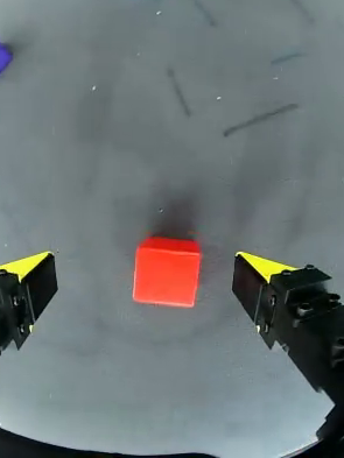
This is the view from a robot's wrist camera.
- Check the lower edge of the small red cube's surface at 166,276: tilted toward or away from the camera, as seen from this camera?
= Away from the camera
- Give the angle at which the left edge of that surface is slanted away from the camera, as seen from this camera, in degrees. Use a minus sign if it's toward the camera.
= 6
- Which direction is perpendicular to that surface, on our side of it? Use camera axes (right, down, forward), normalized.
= [-0.07, 0.13, -0.99]
